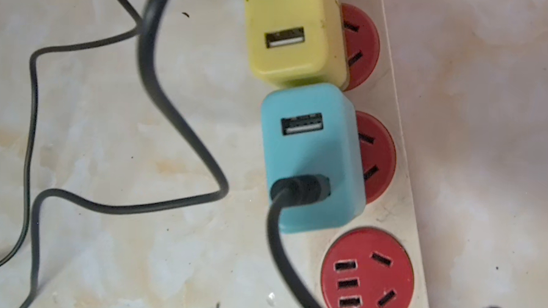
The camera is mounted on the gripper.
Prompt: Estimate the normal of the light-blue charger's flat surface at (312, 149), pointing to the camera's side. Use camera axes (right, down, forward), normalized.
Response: x=-0.29, y=-0.07, z=-0.95

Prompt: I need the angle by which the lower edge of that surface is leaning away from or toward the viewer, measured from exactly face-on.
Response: Toward the viewer by 5 deg

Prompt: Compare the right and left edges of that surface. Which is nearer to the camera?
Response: The right edge

